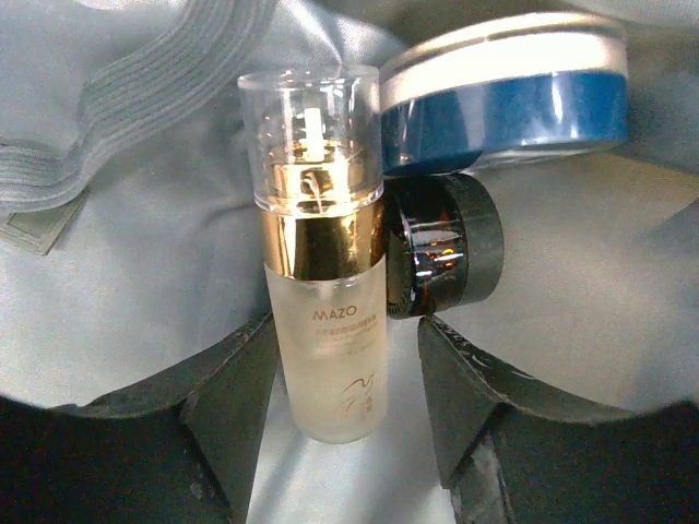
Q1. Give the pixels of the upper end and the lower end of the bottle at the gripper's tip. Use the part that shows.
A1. (x=304, y=68) and (x=346, y=442)

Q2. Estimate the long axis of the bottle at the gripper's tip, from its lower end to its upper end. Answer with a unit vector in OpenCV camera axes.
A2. x=-0.07, y=-0.89, z=-0.45

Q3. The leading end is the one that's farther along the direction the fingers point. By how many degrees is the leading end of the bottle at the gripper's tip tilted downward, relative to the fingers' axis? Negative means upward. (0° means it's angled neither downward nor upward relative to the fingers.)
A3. -68

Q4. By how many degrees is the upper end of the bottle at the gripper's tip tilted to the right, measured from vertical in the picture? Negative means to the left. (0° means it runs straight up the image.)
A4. -6

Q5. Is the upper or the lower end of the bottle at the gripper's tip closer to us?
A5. upper

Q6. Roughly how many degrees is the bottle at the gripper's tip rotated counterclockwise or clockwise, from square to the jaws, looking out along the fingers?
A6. CCW by 5 deg

